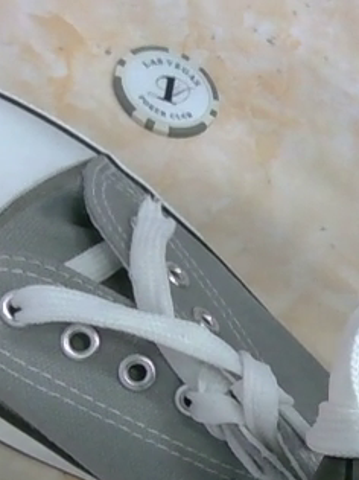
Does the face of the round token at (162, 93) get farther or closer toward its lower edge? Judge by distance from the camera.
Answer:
Closer.
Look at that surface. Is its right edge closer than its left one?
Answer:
No.
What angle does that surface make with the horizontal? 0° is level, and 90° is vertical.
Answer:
1 deg.
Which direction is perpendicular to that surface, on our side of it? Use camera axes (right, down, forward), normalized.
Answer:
(0.23, -0.47, -0.85)
